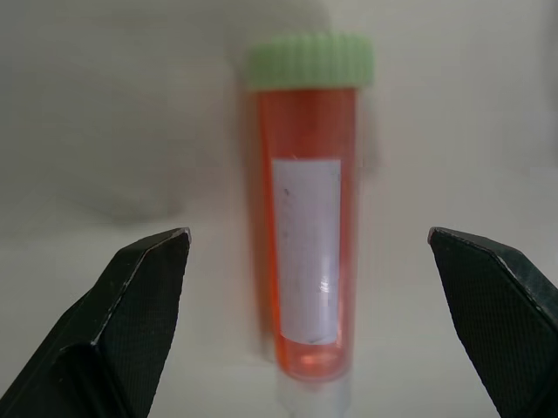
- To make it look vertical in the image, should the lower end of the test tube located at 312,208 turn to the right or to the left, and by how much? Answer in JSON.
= {"turn": "left", "degrees": 2}
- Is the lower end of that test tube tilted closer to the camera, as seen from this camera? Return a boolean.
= False
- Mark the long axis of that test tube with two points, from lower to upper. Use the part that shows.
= 317,380 and 306,34
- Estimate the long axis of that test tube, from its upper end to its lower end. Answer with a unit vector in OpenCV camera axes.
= x=0.06, y=0.95, z=0.31
